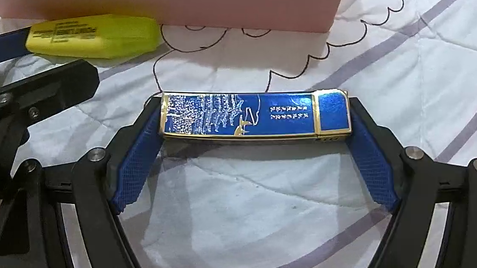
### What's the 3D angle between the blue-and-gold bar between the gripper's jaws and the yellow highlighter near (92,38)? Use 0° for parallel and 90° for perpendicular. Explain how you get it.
Ends: left (160,113); right (350,115)
Axis, right to left (right, down, forward): [-0.99, -0.03, 0.10]
Other ends: right (160,35); left (25,41)
Other axis, left to right: [1.00, -0.02, -0.08]
Result: 3 degrees

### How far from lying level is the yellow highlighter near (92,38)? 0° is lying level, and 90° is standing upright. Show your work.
Ends: right (160,35); left (25,41)
Axis, left to right (right, down, forward): [1.00, -0.02, -0.08]
Up: [-0.10, -0.17, -0.98]
Result: 1 degree

